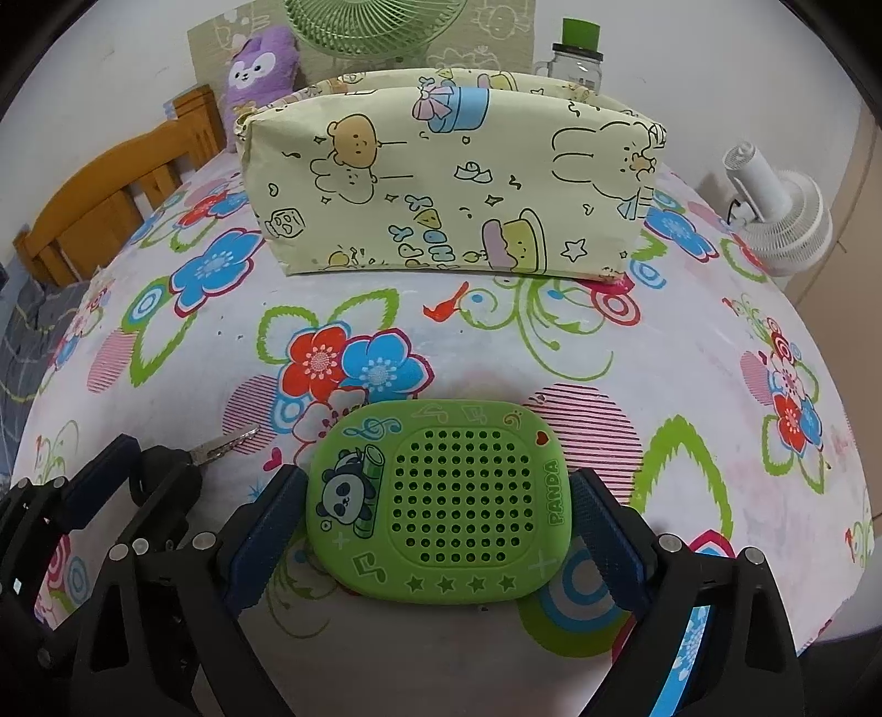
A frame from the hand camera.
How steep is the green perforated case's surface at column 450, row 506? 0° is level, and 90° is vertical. 2 degrees
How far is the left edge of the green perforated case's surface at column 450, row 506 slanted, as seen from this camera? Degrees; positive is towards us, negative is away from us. 2
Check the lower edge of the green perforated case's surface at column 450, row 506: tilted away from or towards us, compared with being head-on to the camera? towards us
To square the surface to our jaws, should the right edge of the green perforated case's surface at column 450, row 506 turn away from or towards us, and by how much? 0 degrees
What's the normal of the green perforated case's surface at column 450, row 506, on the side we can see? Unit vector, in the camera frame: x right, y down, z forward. (0.00, -0.62, -0.79)
